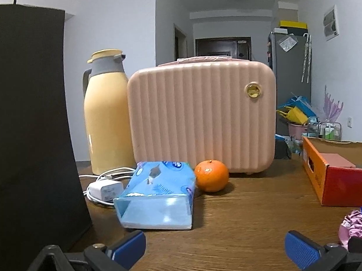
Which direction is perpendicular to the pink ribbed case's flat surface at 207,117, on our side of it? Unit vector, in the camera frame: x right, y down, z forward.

x=-0.22, y=0.20, z=-0.95

